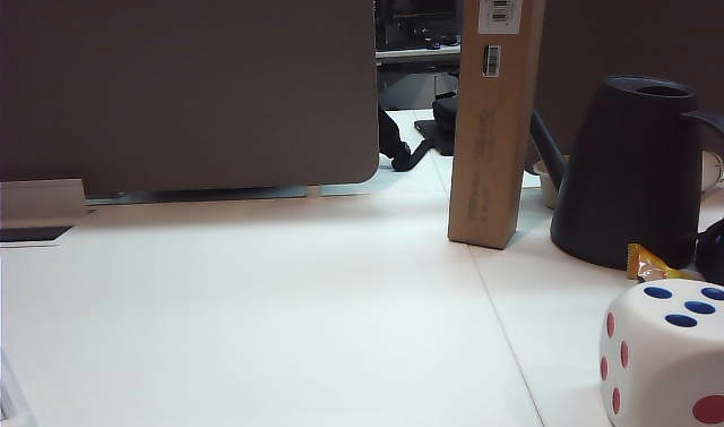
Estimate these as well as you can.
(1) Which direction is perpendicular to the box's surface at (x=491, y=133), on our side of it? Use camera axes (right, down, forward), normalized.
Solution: (-0.43, 0.35, -0.83)
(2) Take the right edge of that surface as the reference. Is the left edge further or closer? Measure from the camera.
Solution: Further.
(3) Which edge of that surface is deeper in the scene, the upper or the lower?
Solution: The lower edge.
